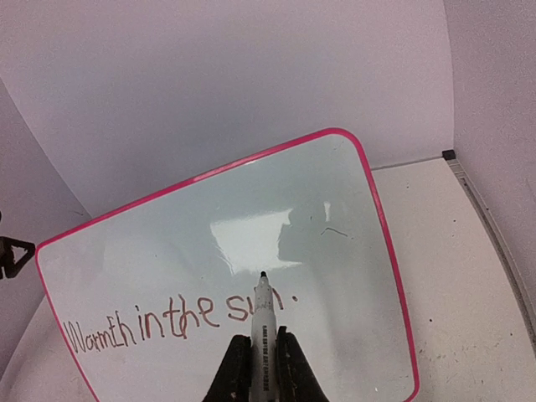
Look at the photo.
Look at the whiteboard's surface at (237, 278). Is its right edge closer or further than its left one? closer
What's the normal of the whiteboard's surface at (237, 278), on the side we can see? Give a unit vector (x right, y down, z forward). x=-0.15, y=-0.01, z=-0.99
